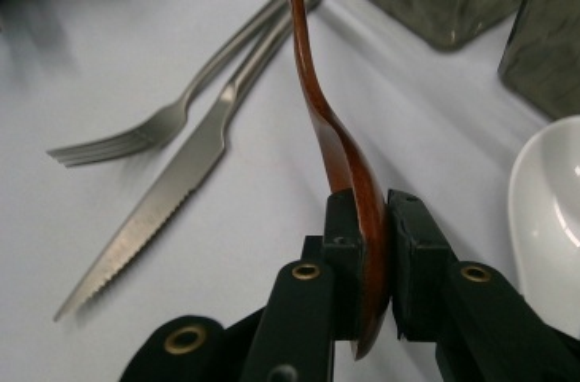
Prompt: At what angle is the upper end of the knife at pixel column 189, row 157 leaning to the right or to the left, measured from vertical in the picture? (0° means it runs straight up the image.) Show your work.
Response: Ends: upper column 293, row 12; lower column 70, row 326
Result: 35° right

